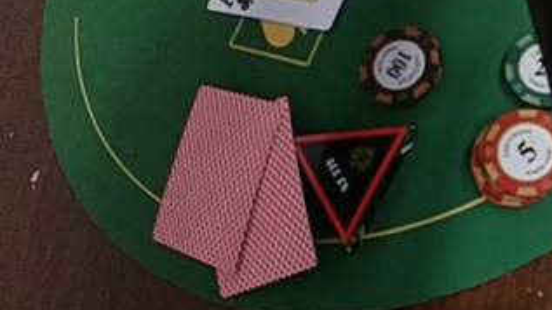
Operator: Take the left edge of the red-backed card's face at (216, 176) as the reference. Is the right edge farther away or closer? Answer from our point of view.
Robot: closer
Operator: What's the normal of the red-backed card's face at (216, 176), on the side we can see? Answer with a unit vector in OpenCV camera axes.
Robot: (-0.53, -0.22, -0.82)
